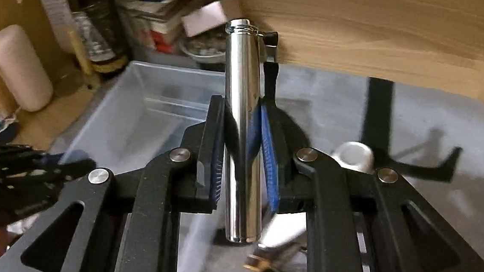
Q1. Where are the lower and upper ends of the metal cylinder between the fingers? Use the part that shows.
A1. (244, 243) and (242, 19)

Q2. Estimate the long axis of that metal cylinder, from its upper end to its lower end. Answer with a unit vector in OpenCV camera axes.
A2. (0.01, 1.00, -0.06)

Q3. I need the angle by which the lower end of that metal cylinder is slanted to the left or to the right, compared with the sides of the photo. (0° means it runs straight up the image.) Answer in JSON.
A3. {"direction": "right", "degrees": 1}

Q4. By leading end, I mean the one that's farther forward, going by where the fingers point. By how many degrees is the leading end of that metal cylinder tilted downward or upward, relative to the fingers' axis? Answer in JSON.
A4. {"direction": "up", "degrees": 51}

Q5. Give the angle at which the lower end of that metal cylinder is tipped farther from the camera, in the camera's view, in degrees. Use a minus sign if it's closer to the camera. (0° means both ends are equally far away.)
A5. -5

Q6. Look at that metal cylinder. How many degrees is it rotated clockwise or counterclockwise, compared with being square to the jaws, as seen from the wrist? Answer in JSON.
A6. {"direction": "CCW", "degrees": 1}

